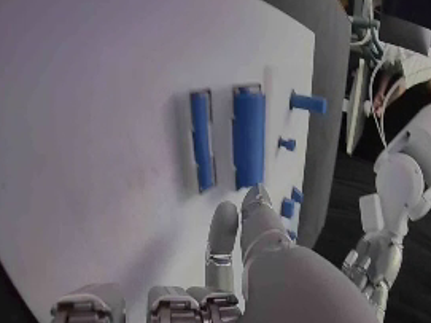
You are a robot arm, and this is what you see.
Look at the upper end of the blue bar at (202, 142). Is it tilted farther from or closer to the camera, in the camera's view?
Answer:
Closer to the camera.
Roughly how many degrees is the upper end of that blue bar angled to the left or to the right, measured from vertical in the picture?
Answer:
To the left by 5 deg.
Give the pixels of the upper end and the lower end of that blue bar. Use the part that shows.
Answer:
(198, 92) and (207, 190)
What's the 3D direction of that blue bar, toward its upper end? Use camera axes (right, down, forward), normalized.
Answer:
[-0.09, -0.96, -0.27]
